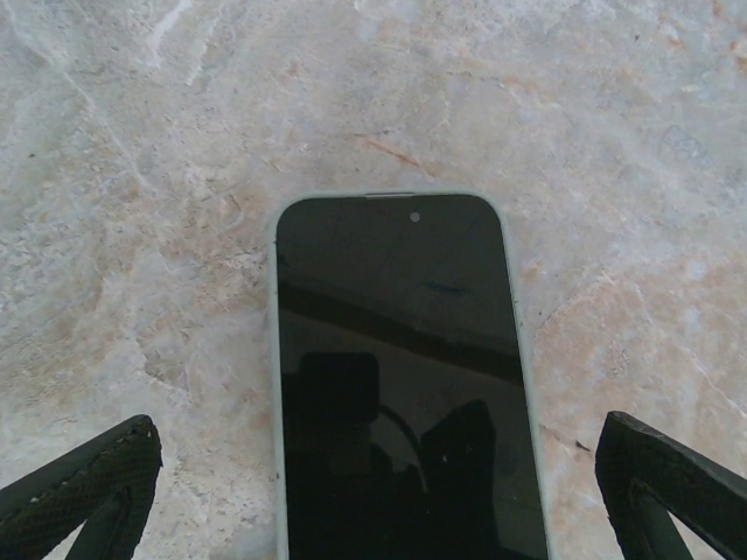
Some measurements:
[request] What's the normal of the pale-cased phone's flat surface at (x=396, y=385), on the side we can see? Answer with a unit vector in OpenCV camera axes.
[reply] x=0.09, y=-0.22, z=-0.97
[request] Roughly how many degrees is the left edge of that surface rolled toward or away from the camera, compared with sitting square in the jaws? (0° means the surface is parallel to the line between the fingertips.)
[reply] 6° toward the camera
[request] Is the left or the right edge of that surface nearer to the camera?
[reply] the left edge
